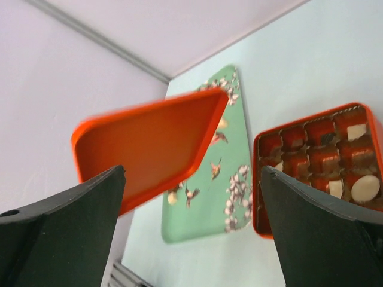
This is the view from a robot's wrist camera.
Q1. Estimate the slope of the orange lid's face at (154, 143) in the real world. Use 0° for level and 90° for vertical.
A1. 64 degrees

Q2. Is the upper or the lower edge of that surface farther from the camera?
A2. lower

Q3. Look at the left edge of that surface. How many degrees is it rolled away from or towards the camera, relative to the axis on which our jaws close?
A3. towards by 36 degrees

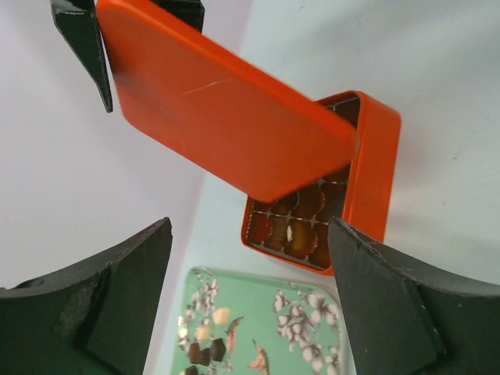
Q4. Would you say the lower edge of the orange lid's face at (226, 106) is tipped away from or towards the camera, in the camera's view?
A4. away

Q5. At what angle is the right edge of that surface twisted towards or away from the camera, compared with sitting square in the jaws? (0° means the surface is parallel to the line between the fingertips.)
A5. towards by 21 degrees

